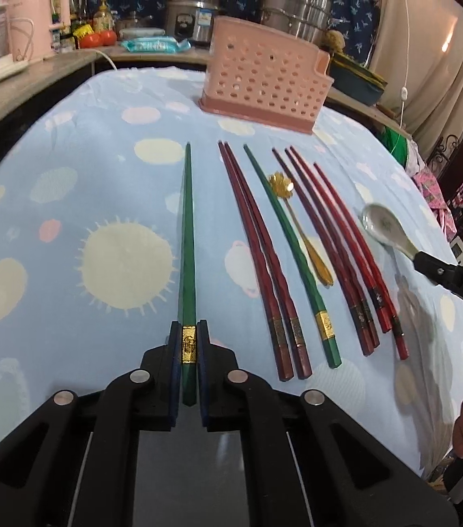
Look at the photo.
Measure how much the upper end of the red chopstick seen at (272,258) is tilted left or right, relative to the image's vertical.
19° left
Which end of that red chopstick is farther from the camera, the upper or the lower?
the upper end
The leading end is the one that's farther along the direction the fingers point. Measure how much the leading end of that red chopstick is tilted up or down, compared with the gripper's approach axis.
42° up
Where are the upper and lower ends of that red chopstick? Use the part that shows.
(225,142) and (306,378)
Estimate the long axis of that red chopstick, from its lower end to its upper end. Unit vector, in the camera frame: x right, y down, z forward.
[-0.21, -0.84, 0.50]
